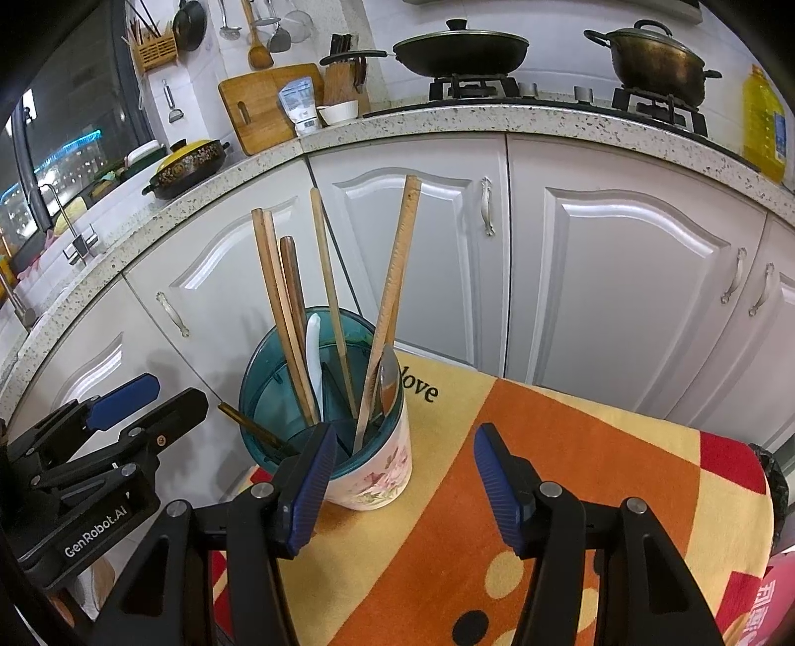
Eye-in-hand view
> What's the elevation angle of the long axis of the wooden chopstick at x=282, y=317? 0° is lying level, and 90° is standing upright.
63°
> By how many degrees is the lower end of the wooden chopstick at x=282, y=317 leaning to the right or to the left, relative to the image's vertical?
14° right
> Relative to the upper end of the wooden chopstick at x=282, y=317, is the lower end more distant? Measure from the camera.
yes
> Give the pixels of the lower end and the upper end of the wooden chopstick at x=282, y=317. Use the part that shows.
x=314, y=424 and x=260, y=207
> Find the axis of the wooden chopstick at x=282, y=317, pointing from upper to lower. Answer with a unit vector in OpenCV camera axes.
(0.16, 0.96, 0.24)
